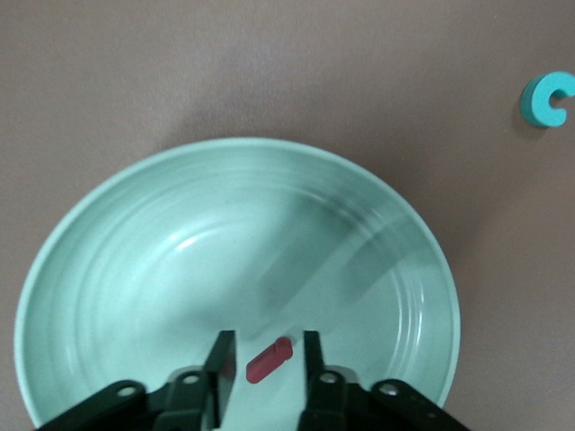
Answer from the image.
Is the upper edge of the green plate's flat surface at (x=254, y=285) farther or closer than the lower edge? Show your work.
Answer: Normal (right, down, forward): [0.08, 0.22, -0.97]
Result: closer
